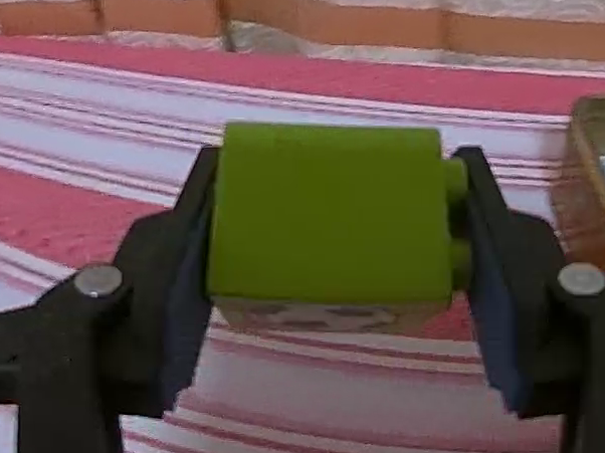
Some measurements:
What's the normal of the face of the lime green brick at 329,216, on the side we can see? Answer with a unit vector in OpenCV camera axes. (-0.05, -0.33, -0.94)
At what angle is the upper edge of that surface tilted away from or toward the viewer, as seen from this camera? 20° away.
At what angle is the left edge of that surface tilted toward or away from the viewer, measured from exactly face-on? 1° away.
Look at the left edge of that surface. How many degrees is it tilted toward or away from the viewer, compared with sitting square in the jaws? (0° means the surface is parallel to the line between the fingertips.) 1° away.
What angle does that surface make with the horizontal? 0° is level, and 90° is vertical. 29°.
